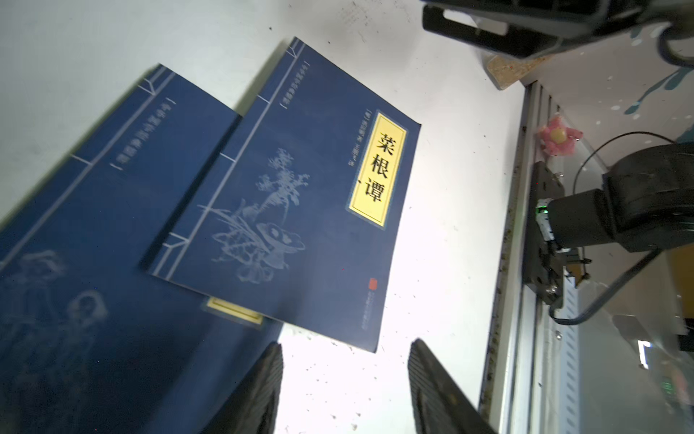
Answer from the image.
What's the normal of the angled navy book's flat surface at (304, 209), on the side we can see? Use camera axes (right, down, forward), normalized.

[0.49, -0.24, -0.84]

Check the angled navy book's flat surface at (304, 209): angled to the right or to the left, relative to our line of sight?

right

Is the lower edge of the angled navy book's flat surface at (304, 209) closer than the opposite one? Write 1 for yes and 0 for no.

1

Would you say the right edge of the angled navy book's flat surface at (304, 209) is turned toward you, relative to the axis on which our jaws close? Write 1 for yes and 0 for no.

0

